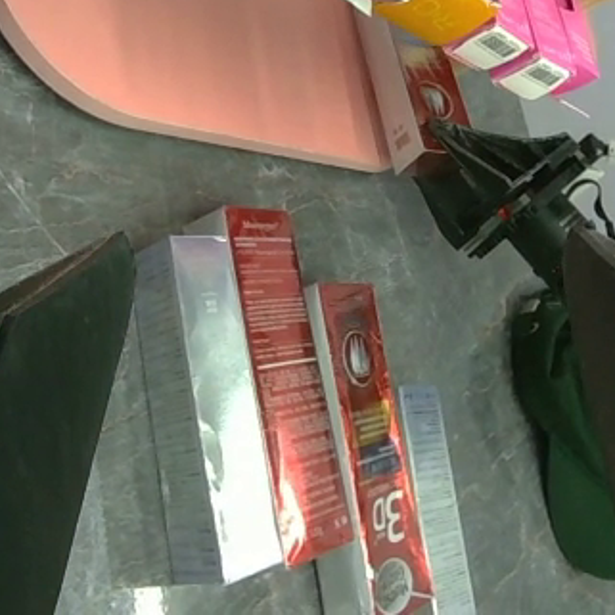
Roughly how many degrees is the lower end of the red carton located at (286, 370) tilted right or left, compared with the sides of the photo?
right by 11 degrees
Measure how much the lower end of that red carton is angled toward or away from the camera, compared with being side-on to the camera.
toward by 3 degrees
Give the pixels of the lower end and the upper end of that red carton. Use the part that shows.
(323, 557) and (254, 201)
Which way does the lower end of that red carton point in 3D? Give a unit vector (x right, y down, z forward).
[0.21, 0.97, -0.13]
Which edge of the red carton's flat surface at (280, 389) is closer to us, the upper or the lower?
lower
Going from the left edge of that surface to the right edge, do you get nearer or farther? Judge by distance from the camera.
farther
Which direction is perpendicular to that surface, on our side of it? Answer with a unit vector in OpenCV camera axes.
[0.71, -0.24, -0.67]
